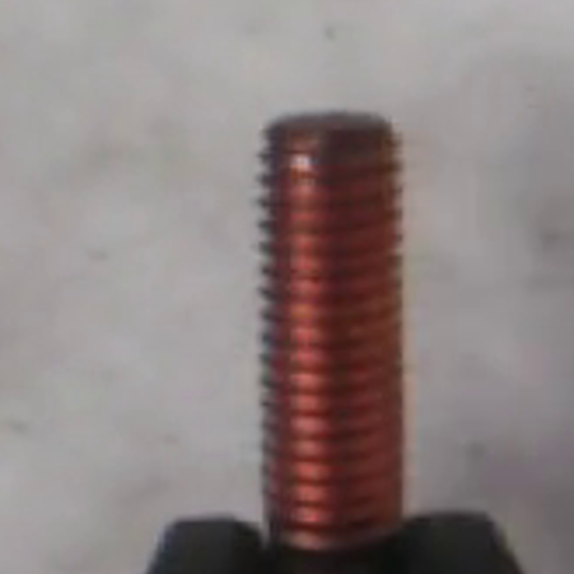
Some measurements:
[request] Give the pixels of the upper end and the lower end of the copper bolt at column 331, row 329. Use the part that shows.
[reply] column 328, row 113 and column 335, row 551
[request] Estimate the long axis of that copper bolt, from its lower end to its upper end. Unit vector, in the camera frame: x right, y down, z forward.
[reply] (-0.02, -0.98, -0.18)
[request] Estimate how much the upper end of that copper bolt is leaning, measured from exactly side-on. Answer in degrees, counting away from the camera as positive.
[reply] -12
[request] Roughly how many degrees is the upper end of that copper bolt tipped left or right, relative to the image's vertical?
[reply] Left by 1 degree
